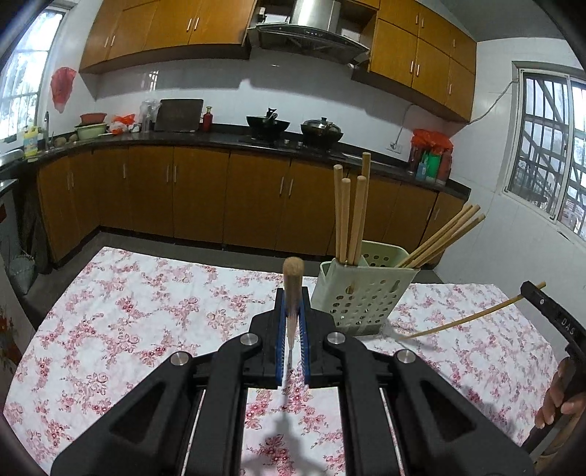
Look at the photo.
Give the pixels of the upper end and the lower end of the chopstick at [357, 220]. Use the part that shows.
[363, 175] and [350, 264]
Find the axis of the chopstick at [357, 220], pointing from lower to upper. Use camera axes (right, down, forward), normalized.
x=-0.09, y=-0.68, z=-0.73
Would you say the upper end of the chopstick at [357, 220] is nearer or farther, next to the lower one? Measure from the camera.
nearer
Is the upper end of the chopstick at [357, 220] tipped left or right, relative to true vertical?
left
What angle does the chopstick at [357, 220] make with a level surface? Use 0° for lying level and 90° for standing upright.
65°
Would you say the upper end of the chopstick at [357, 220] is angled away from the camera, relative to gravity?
no
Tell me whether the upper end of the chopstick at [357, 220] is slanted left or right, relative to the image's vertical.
right
